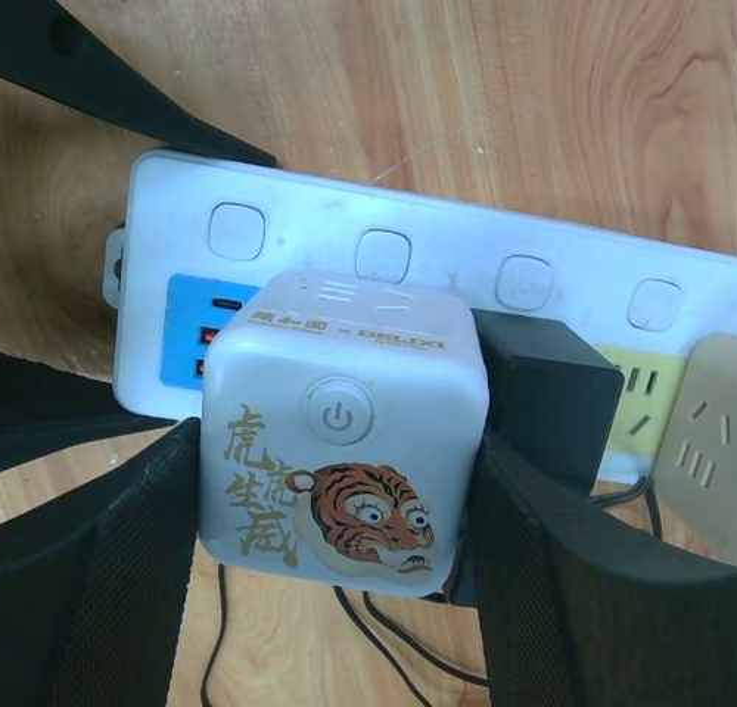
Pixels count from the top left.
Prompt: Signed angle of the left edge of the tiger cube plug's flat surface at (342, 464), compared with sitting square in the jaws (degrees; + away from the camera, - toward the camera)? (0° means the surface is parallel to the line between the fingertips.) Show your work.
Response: Normal (right, down, forward): [-0.05, 0.28, -0.96]
Line between the fingertips: [1.00, 0.00, 0.01]
Result: 3

